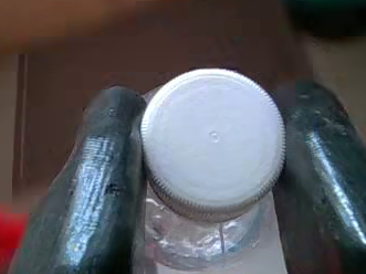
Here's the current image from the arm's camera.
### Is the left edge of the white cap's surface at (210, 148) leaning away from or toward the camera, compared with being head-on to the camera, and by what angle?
Toward by 5 degrees.

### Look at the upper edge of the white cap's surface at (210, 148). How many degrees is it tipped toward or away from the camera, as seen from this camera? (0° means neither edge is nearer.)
Away by 17 degrees.

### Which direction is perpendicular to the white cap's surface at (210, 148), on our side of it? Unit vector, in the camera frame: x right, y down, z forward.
(0.02, -0.32, -0.95)

